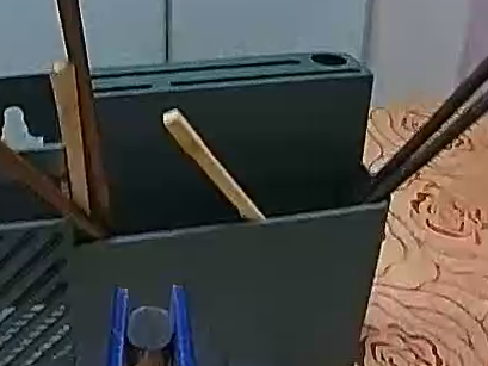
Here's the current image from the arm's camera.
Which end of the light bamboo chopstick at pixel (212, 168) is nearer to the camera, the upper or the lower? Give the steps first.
Ends: upper (164, 112); lower (260, 223)
Axis, lower to upper (right, down, forward): x=-0.44, y=-0.53, z=-0.73
Result: upper

